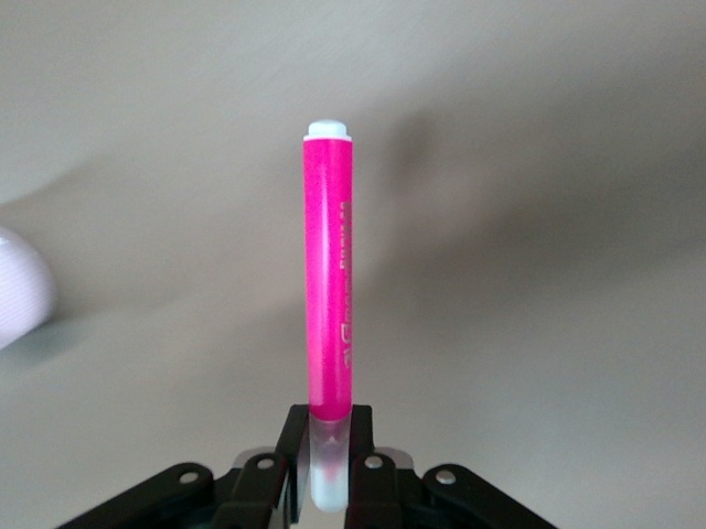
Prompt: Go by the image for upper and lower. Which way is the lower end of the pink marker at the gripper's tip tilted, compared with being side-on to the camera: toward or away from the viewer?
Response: away from the viewer

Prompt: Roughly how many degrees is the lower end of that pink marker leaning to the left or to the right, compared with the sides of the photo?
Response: 0 deg

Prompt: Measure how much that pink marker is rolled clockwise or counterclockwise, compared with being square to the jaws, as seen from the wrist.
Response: clockwise by 2 deg

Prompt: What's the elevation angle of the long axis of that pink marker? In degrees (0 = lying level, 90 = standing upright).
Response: 14 deg

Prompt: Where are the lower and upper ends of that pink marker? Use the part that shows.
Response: <330, 511> and <327, 120>

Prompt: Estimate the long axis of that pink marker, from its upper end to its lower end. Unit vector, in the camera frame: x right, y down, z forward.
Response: [-0.01, 0.98, 0.20]

